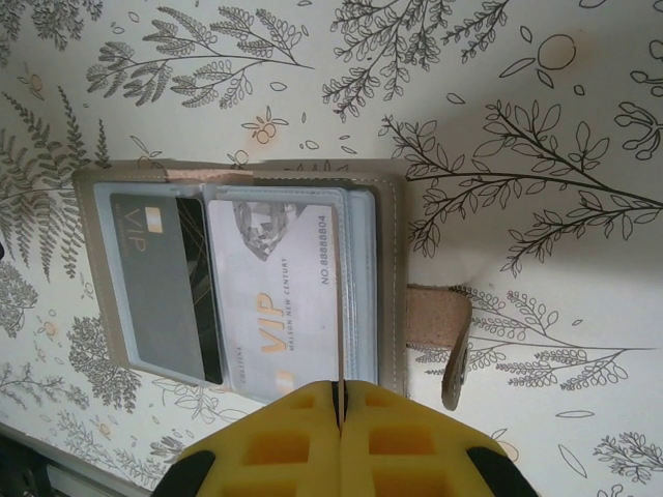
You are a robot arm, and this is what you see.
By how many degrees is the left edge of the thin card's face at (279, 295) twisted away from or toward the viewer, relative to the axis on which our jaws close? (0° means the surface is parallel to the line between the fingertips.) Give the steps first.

Normal (right, down, forward): [-0.43, 0.28, -0.86]
Line between the fingertips: [1.00, -0.02, -0.01]
Result: Away by 25 deg

